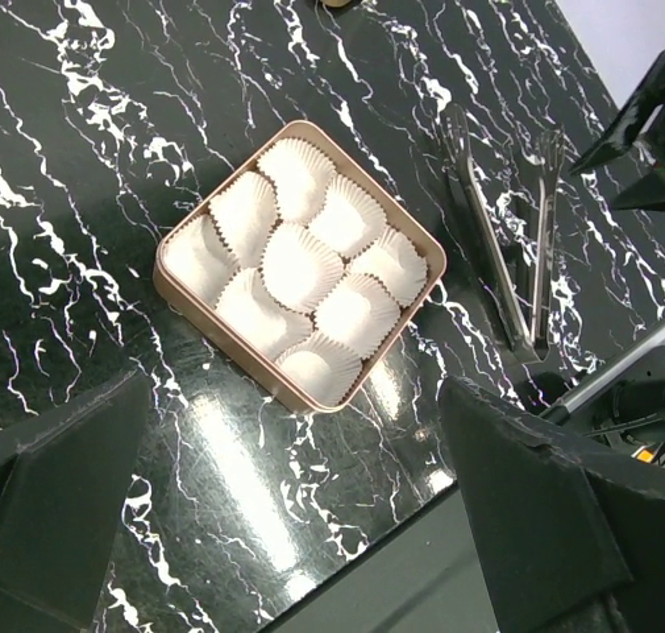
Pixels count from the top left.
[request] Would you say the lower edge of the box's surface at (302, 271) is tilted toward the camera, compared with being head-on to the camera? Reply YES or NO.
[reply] YES
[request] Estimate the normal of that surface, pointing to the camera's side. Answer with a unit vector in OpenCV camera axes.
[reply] x=0.37, y=-0.22, z=-0.90
